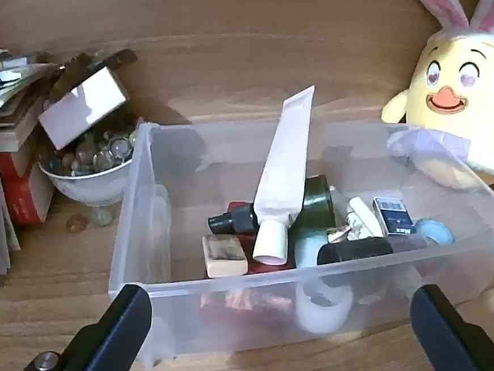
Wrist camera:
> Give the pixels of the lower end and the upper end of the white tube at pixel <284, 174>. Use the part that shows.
<266, 265> and <301, 84>
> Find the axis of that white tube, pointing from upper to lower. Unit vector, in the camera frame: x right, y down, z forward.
(-0.21, 0.85, -0.48)
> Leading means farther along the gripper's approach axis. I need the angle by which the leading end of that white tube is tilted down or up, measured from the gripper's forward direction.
Up by 46°
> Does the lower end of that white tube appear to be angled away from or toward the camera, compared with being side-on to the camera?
Toward the camera
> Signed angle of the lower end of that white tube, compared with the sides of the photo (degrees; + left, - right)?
11
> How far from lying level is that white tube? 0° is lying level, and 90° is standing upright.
25°
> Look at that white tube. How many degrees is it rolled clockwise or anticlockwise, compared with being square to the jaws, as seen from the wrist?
Clockwise by 13°
